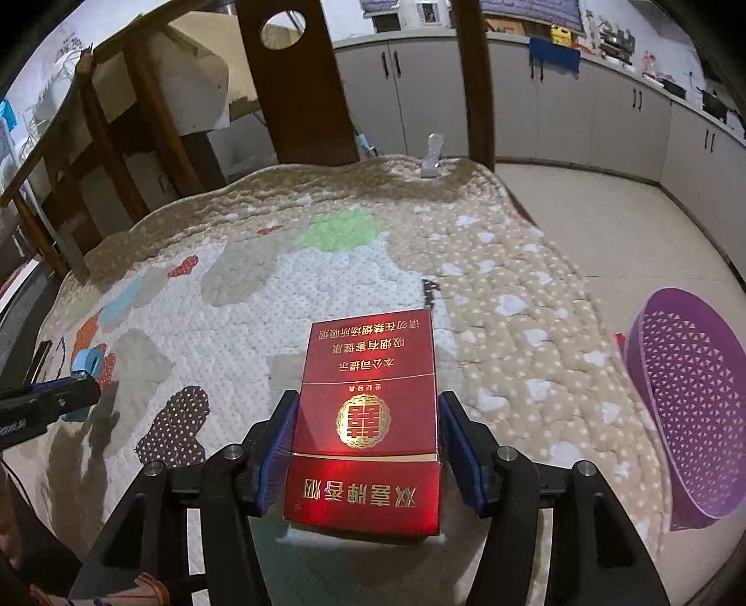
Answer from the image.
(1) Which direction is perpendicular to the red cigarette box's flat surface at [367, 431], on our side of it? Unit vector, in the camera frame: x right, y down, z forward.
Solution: x=-0.24, y=-0.62, z=-0.75
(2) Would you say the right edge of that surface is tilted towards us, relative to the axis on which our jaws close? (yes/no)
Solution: Yes.
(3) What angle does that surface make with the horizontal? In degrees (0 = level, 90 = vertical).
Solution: 7 degrees.
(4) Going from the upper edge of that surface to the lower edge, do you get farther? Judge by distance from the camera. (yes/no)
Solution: No.
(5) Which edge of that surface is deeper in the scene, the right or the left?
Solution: The left edge.
